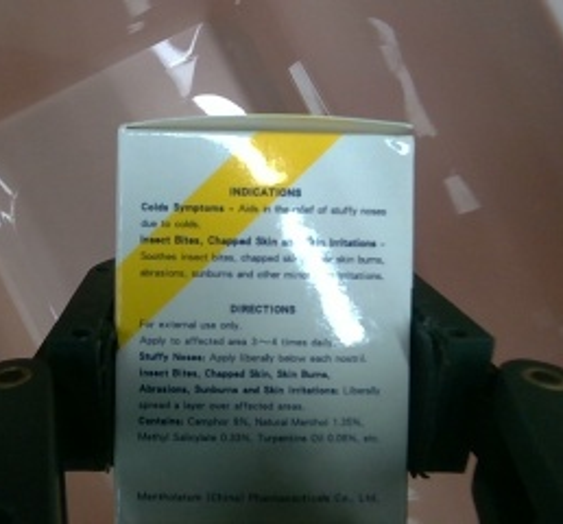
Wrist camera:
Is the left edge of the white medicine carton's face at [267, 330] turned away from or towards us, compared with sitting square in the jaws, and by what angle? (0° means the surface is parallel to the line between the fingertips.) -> 0°
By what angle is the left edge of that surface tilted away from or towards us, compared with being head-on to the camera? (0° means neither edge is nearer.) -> 8° towards us
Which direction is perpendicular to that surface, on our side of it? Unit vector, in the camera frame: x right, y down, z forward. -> [0.16, 0.00, -0.99]
